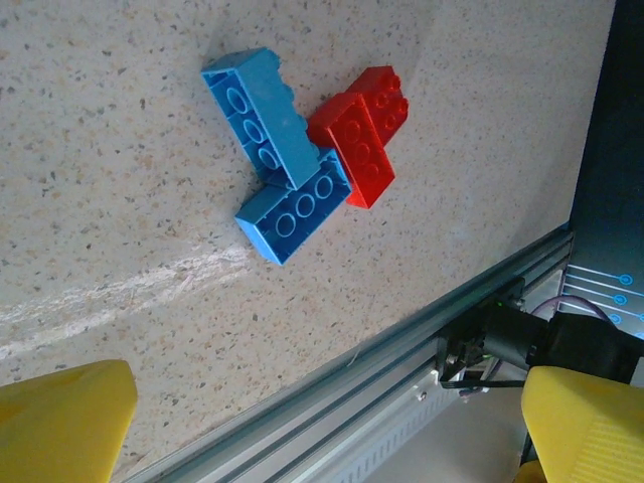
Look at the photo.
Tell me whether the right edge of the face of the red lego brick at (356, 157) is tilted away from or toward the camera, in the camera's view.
Away from the camera
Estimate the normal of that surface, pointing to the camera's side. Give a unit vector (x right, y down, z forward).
[0.71, 0.18, -0.68]
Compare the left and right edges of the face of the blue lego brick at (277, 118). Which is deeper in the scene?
The right edge
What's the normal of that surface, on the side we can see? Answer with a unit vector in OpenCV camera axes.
[0.67, 0.24, -0.70]
